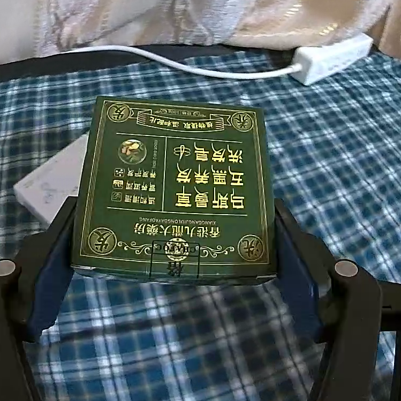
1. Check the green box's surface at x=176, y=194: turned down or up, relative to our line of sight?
up
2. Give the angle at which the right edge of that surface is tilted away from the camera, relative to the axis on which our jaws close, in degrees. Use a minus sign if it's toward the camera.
4
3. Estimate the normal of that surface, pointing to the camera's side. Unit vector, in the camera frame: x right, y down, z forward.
(0.15, -0.31, -0.94)
